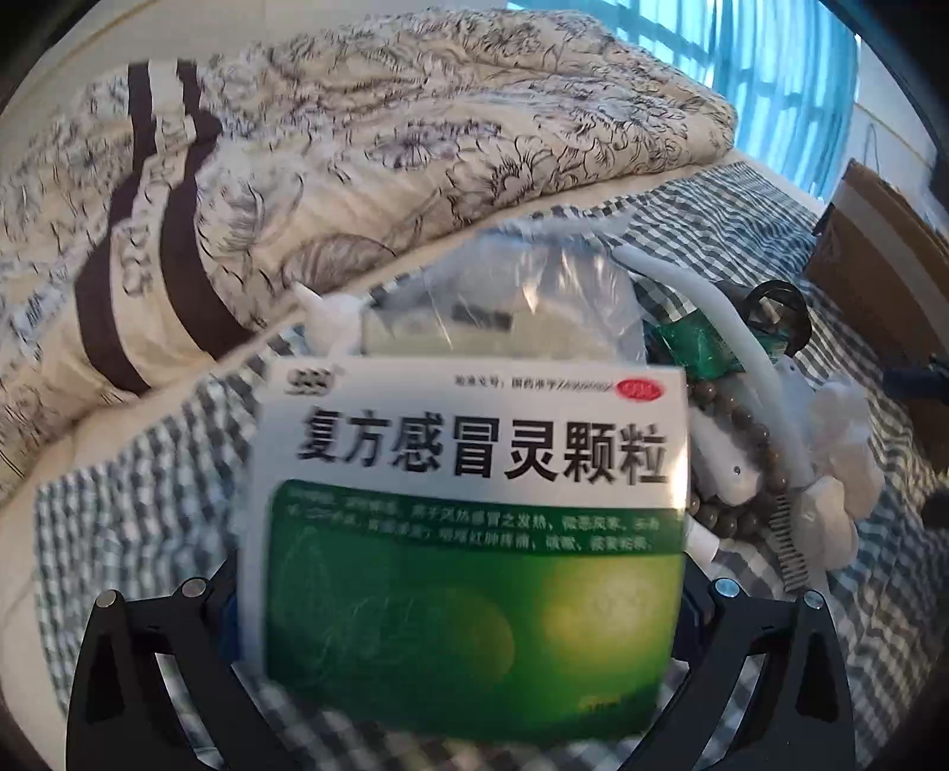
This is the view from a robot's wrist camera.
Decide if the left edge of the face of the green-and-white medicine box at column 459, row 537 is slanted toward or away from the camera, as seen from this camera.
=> away
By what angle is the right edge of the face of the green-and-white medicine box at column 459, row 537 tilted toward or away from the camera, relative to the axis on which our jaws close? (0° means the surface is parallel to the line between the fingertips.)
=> toward by 9°
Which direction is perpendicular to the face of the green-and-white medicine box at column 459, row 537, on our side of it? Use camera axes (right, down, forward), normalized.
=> [-0.11, -0.27, -0.96]
